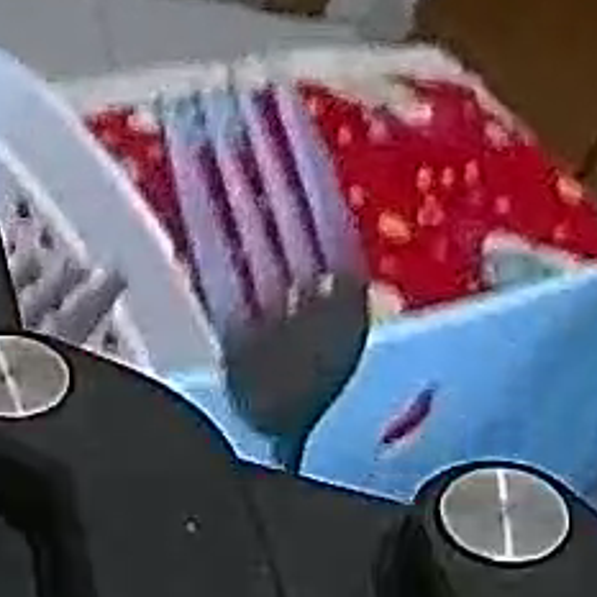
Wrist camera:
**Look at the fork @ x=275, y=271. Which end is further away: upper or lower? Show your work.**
Ends: lower x=314, y=464; upper x=232, y=77
Axis, upper to lower (right, down, forward): (0.21, 0.92, 0.34)
Result: The lower end.

